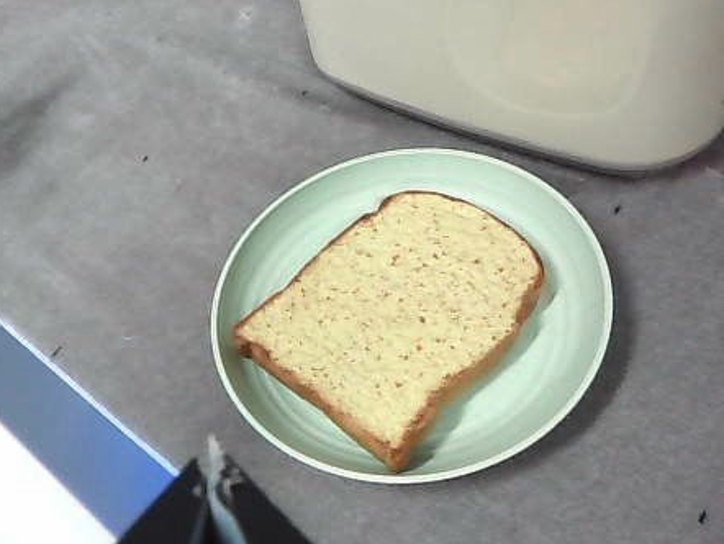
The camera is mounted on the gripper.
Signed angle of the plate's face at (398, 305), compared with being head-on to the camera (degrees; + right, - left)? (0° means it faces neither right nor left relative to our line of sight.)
-5
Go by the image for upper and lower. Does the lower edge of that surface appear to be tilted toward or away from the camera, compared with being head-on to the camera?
toward the camera
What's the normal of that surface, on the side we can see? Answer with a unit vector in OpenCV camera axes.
(-0.12, -0.59, -0.80)
